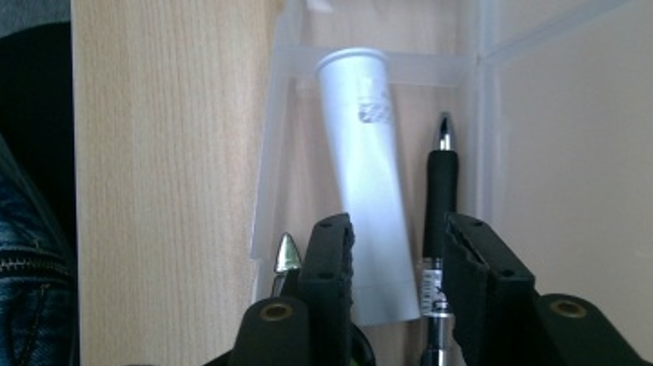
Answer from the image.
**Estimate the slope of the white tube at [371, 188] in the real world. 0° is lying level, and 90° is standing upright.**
9°

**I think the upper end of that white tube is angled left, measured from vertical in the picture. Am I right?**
yep

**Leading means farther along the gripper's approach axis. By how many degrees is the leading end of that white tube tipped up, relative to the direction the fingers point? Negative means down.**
74

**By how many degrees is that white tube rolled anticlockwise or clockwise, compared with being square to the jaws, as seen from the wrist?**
10° anticlockwise

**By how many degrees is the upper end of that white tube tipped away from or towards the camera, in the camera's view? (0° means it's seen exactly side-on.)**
3° away from the camera

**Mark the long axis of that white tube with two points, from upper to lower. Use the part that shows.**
[347, 49] and [394, 322]

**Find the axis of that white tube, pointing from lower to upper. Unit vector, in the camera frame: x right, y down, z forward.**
[-0.17, -0.98, 0.07]

